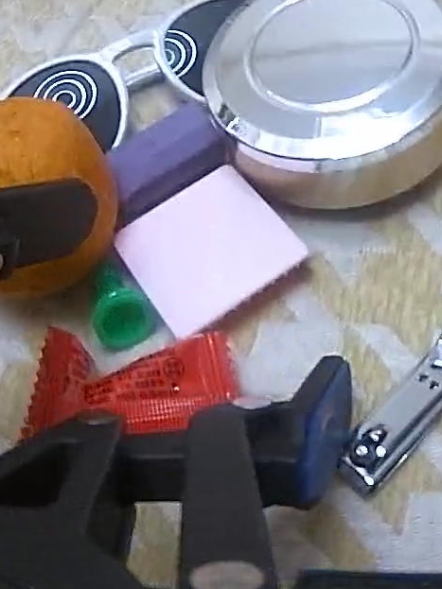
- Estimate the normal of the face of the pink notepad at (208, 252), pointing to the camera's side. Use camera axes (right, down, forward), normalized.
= x=-0.21, y=-0.50, z=-0.84
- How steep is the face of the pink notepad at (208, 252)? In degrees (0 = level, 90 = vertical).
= 1 degree.
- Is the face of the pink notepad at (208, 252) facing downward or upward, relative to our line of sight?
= Up.
